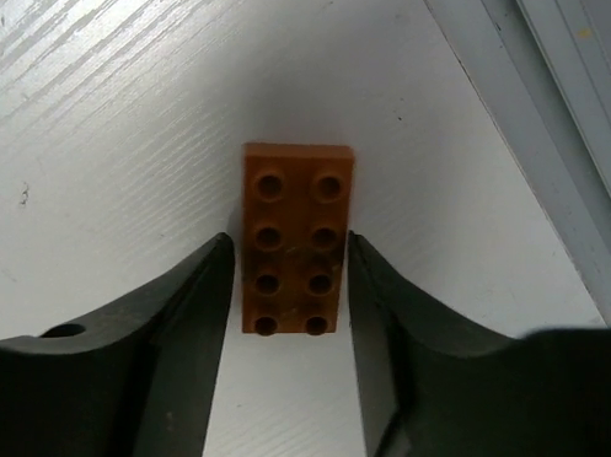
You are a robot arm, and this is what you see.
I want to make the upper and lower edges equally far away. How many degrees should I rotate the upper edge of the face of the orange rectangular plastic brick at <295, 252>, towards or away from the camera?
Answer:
Turn it away from the camera by 32 deg
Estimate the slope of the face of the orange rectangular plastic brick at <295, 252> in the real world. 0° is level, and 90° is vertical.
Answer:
2 deg
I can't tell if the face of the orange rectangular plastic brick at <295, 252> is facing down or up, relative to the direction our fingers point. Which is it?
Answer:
Up
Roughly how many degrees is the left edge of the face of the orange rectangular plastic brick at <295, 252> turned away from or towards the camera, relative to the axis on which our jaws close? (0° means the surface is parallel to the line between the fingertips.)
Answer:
Towards the camera by 4 deg
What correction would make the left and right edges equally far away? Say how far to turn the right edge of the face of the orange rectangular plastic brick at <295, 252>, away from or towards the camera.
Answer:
Turn it towards the camera by 3 deg
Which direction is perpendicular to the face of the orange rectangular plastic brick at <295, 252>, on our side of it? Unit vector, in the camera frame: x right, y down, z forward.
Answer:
x=0.06, y=0.48, z=-0.87
